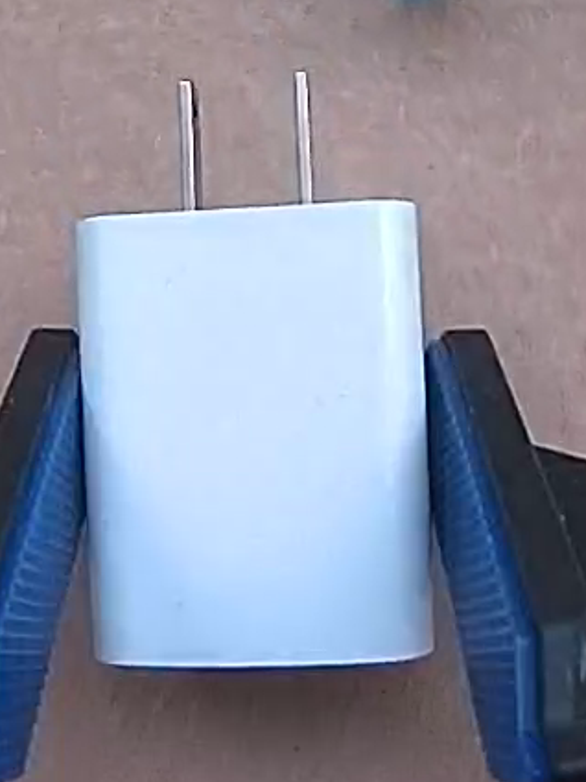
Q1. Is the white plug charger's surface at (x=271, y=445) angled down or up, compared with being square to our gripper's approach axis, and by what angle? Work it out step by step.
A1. Normal (right, down, forward): x=-0.07, y=0.04, z=-1.00
Fingers: x=-0.03, y=-0.52, z=0.85
Result: 29° up

